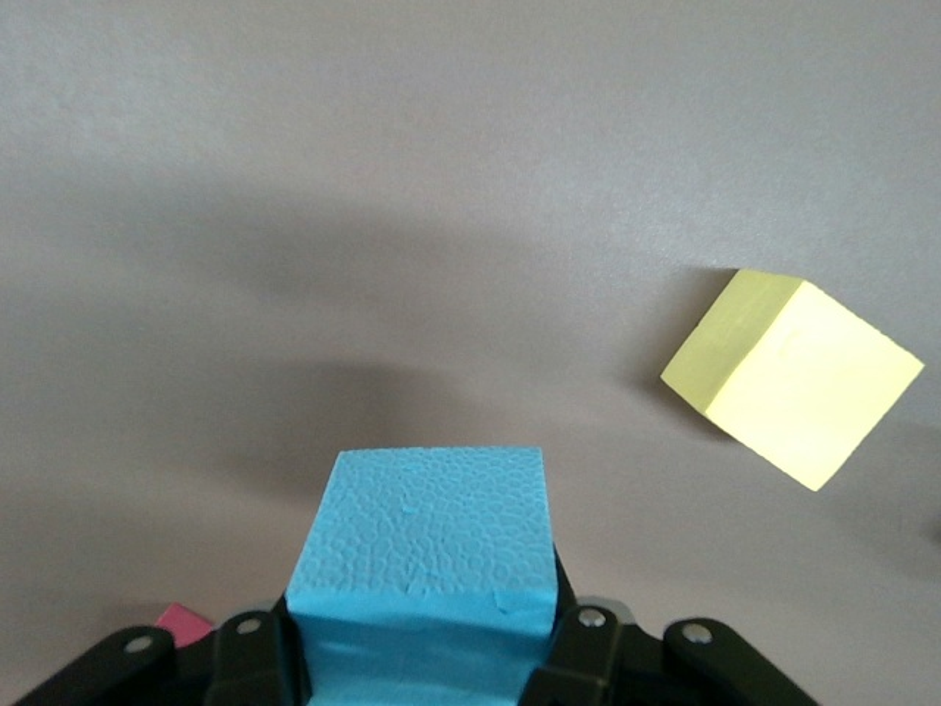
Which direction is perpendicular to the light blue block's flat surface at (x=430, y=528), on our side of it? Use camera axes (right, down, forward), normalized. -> x=-0.03, y=-0.93, z=-0.36
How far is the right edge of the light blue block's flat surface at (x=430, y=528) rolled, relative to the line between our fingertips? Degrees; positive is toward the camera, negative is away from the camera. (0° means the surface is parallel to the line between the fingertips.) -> 1
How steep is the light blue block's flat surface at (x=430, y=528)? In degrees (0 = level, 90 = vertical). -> 81 degrees.
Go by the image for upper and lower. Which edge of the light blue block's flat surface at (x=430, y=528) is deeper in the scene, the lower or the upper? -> The upper edge.
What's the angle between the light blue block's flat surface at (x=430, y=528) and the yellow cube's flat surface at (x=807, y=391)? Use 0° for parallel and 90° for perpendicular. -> 81 degrees.
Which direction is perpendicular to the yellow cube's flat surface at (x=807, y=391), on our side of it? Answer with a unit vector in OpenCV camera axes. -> x=-0.07, y=0.21, z=-0.97
